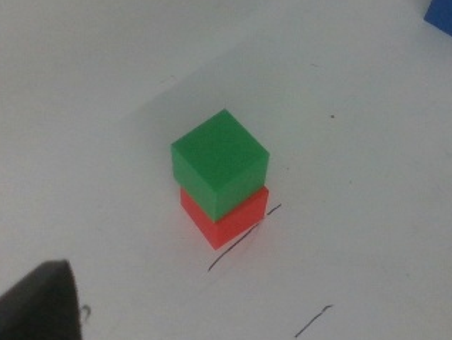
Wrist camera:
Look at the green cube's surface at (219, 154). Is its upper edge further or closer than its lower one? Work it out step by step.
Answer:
Normal (right, down, forward): x=0.05, y=-0.35, z=-0.94
Result: further
